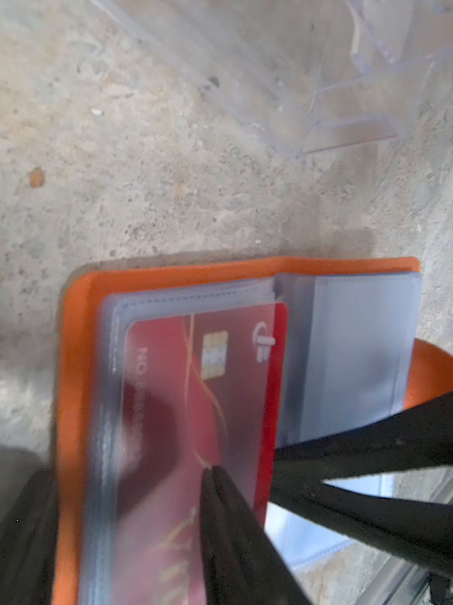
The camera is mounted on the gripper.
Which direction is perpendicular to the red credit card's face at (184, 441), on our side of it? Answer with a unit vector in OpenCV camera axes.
[0.69, 0.18, -0.70]
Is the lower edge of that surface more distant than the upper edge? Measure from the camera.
yes
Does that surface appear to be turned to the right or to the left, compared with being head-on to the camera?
right
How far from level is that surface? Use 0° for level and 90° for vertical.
7°
